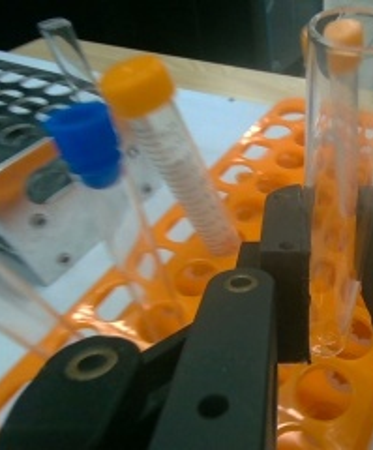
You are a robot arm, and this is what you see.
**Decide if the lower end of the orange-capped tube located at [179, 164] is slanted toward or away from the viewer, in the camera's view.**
away from the viewer

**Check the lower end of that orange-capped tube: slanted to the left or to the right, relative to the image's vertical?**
to the right

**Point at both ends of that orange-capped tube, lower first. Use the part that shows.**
[229, 255] and [122, 61]

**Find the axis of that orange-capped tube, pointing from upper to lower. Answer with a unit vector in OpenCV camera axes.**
[0.38, 0.63, 0.67]

